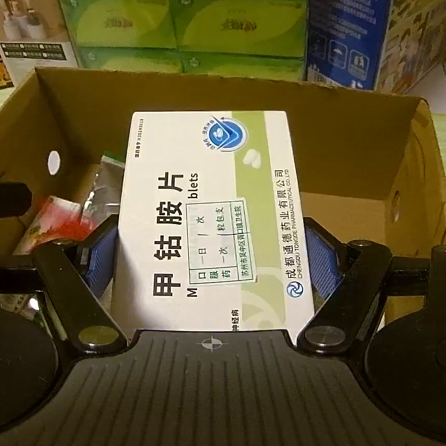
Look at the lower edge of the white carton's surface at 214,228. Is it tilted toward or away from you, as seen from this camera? toward me
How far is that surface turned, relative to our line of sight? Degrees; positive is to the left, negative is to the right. 1
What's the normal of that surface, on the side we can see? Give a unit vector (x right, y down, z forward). x=0.01, y=-0.39, z=-0.92
